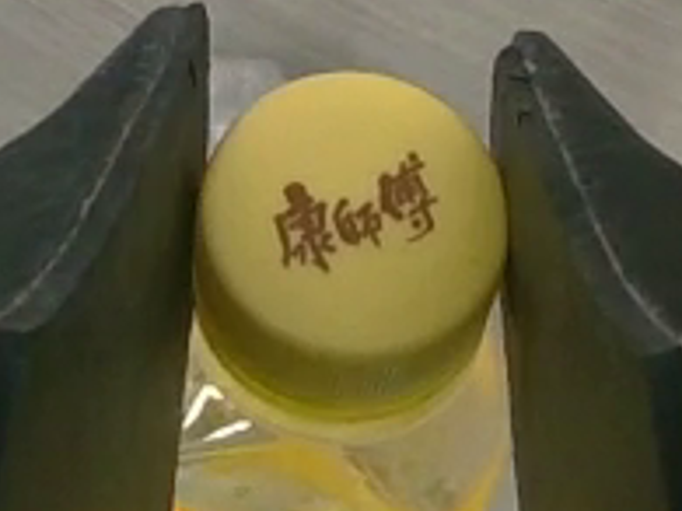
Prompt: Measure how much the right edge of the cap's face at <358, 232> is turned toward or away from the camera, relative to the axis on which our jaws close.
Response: 4 deg away from the camera

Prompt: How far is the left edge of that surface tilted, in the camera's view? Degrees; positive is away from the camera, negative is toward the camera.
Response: -3

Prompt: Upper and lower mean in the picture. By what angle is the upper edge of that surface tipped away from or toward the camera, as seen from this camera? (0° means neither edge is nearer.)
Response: 20 deg away from the camera

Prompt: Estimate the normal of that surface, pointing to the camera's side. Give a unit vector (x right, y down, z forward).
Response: (0.05, -0.33, -0.94)

